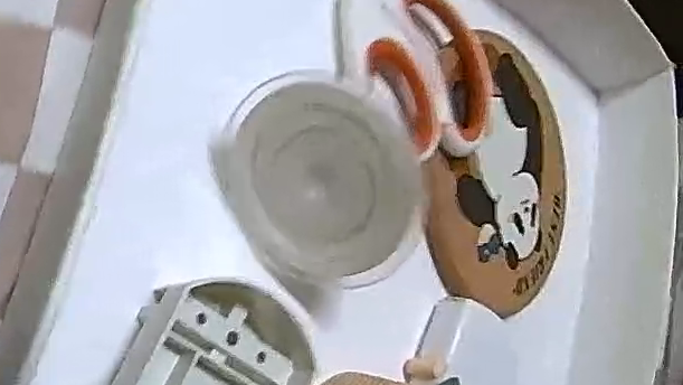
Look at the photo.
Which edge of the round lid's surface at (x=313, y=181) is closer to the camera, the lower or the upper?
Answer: Upper
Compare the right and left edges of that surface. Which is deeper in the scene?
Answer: Left
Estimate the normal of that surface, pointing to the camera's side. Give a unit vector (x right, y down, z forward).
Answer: [-0.25, 0.51, -0.82]
